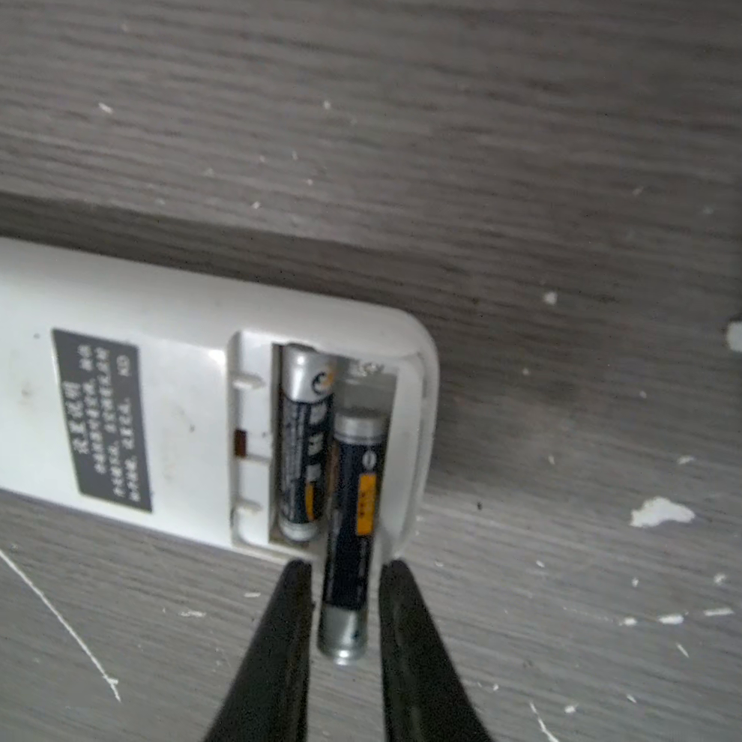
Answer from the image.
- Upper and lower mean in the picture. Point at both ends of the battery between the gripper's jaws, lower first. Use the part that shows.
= (337, 662) and (363, 409)
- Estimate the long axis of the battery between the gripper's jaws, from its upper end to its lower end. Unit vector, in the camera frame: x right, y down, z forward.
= (-0.11, 0.96, 0.27)
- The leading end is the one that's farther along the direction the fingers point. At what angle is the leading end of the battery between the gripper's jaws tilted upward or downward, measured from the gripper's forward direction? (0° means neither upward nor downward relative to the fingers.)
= up by 71°
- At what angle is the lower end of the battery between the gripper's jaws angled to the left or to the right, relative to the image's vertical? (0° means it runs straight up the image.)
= left by 6°
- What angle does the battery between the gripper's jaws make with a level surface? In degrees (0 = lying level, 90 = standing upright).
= 17°
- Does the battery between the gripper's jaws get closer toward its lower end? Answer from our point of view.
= no
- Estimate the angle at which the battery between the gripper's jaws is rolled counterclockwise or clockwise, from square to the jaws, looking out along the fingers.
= CW by 6°
